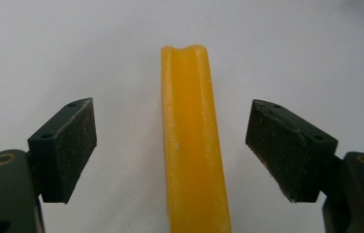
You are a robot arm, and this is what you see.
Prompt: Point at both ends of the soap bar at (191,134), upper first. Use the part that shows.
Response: (183,44) and (200,232)

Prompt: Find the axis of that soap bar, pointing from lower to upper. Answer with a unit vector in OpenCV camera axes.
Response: (-0.08, -0.95, 0.29)

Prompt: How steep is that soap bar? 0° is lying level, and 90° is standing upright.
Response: 1 degree

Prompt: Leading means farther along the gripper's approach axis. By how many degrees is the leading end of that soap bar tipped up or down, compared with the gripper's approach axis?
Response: up by 55 degrees

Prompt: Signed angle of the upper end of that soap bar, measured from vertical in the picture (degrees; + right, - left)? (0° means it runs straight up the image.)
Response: -5

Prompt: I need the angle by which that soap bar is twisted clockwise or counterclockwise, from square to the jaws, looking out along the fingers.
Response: counterclockwise by 3 degrees

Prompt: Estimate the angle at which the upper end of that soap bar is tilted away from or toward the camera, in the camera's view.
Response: away by 14 degrees

